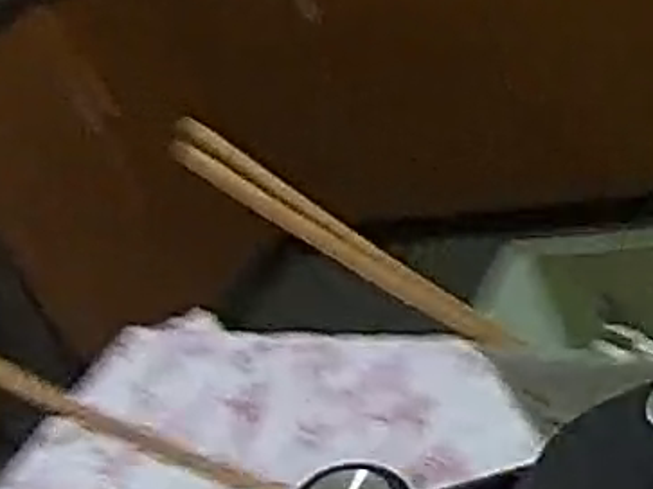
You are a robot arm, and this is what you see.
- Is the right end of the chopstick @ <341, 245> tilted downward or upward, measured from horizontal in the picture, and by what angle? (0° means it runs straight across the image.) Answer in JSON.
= {"direction": "down", "degrees": 33}
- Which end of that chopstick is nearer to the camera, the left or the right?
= Left.
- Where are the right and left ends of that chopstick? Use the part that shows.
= <516, 350> and <174, 129>
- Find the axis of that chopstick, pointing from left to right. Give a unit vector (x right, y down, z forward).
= x=0.82, y=0.49, z=0.31
